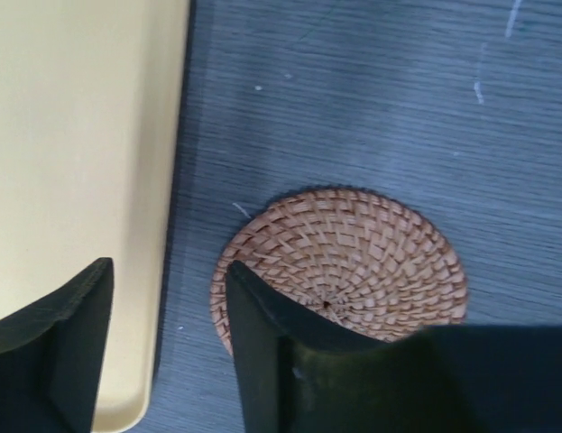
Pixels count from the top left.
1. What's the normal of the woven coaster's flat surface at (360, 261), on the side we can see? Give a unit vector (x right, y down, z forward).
(0.05, 0.33, -0.94)
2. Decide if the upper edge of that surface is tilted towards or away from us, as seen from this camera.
Towards.
